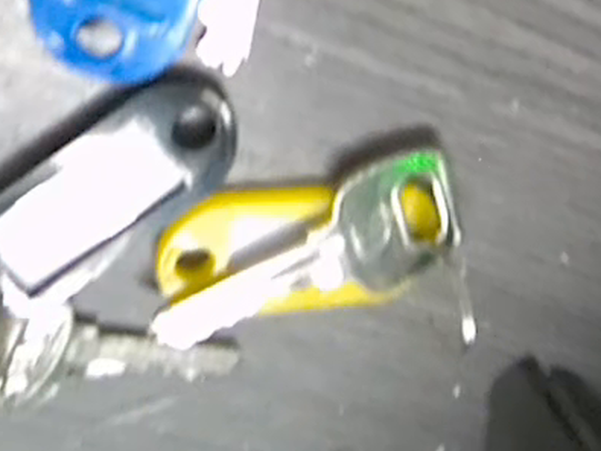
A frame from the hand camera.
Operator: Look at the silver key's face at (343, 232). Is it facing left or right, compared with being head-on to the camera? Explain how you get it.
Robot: Normal (right, down, forward): (0.35, 0.64, -0.68)
Result: right
